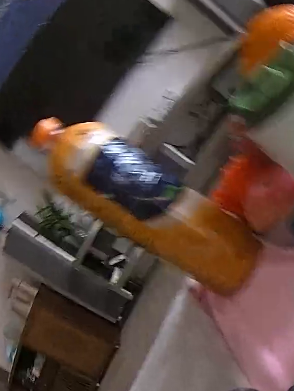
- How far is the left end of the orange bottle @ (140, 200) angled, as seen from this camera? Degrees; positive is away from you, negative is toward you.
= -2
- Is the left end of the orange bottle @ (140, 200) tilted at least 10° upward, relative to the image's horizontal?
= Yes.
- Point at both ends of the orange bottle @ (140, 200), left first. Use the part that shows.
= (36, 124) and (251, 272)
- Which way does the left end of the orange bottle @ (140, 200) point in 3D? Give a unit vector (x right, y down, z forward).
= x=-0.83, y=-0.55, z=-0.05
